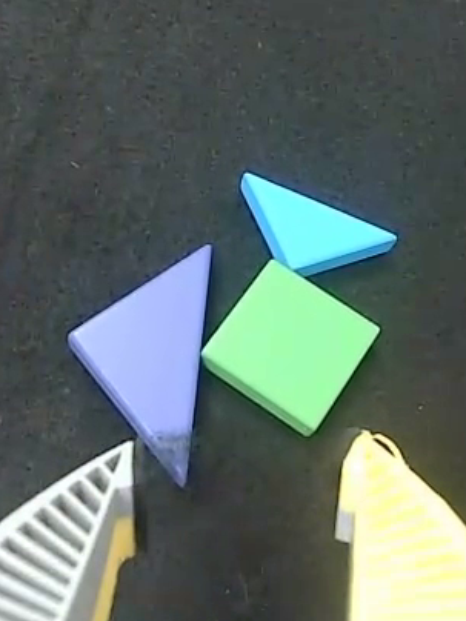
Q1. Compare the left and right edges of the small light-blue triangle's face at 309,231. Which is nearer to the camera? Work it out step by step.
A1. Normal (right, down, forward): [0.14, -0.42, -0.90]
Result: Left

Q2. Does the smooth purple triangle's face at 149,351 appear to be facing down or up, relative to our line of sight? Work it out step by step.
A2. Normal (right, down, forward): [0.16, -0.40, -0.90]
Result: Up

